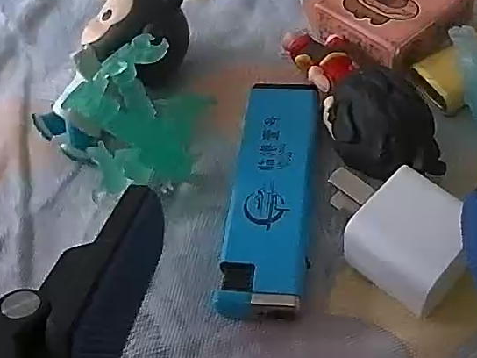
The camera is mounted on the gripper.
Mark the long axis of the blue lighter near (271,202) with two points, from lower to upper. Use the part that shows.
(258,321) and (284,81)
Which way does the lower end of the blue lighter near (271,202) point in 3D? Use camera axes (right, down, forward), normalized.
[-0.13, 0.83, -0.53]
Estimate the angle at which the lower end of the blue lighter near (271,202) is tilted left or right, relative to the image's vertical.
6° left
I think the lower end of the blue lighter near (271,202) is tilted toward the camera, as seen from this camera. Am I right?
Yes
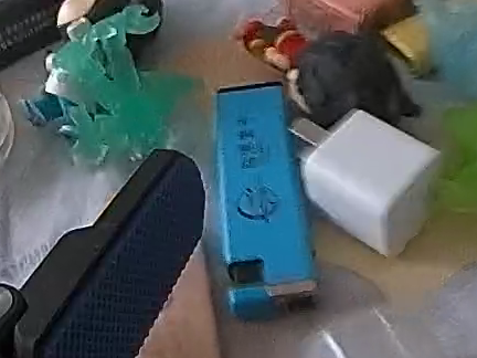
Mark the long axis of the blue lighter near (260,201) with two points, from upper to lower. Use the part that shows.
(246,85) and (279,316)
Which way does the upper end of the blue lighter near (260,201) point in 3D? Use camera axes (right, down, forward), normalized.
[-0.07, -0.77, 0.64]
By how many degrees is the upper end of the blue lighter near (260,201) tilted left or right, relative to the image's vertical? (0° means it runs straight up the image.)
8° left
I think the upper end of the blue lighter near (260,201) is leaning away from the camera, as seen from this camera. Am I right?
Yes
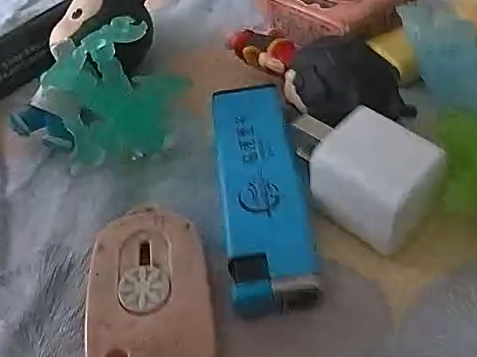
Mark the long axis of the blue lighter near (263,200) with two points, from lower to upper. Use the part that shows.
(279,314) and (245,86)
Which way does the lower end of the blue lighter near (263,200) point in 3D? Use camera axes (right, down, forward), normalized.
[0.09, 0.75, -0.65]
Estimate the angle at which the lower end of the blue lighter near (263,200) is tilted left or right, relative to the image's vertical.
8° right
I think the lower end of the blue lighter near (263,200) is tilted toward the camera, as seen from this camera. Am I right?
Yes
